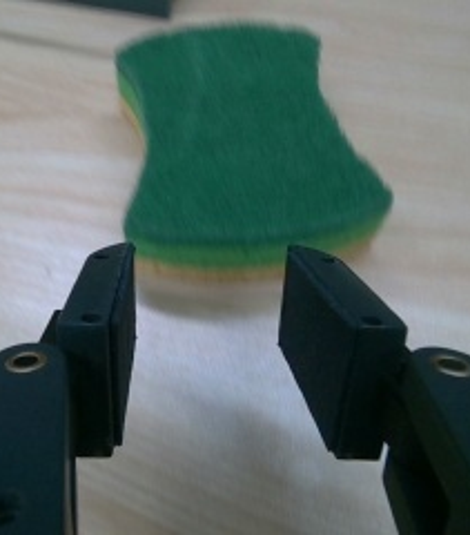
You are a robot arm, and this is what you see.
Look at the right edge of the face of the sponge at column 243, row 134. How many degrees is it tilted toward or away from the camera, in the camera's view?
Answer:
6 deg away.
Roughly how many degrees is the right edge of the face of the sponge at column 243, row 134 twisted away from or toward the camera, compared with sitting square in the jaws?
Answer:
3 deg toward.
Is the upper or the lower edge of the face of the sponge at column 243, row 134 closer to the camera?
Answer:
Lower.
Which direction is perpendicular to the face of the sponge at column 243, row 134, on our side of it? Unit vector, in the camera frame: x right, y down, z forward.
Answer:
(0.07, -0.53, -0.84)
